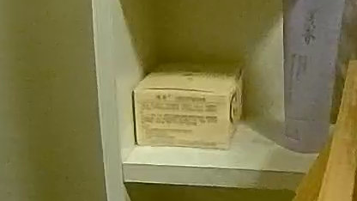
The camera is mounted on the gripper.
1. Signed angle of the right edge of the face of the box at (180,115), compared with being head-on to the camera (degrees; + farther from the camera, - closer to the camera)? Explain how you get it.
Normal (right, down, forward): [-0.16, 0.13, -0.98]
Result: -9
